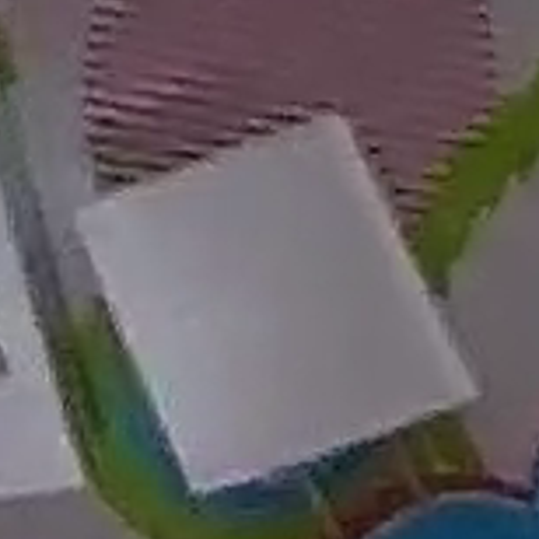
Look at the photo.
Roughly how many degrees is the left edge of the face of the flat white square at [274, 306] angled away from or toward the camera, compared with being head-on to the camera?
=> Away by 5°
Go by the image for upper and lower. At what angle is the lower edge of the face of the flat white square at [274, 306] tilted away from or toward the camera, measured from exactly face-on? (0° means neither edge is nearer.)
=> Away by 6°
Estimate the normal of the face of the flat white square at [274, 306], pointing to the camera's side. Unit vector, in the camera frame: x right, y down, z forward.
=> (-0.08, 0.09, -0.99)
